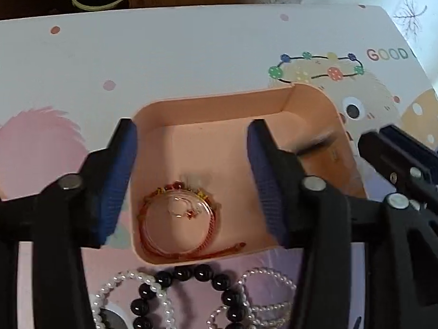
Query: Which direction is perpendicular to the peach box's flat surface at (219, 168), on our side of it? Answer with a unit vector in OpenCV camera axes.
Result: (0.14, -0.31, -0.94)
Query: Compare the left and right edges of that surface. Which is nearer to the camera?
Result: left
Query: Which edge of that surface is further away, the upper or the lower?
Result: upper
